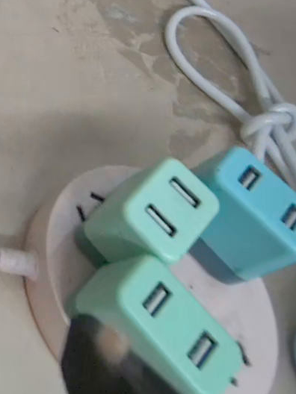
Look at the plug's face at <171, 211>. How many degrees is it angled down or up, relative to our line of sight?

20 degrees up

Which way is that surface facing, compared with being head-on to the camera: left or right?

right

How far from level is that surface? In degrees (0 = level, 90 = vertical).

3 degrees

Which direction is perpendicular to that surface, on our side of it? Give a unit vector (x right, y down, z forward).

[0.52, -0.30, -0.80]

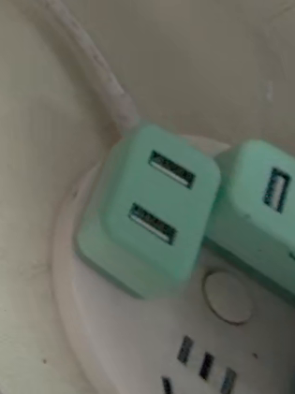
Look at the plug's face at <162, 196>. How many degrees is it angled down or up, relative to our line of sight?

15 degrees up

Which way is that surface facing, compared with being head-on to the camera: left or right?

right

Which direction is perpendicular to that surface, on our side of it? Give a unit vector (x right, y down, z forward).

[0.28, -0.24, -0.93]

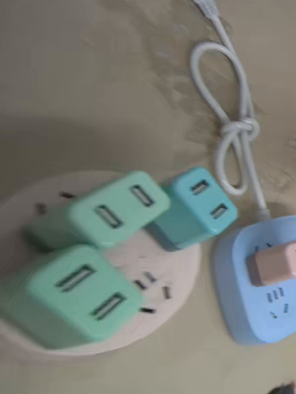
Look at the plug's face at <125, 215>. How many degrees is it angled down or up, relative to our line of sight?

12 degrees up

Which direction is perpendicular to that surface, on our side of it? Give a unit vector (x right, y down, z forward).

[0.46, -0.21, -0.86]

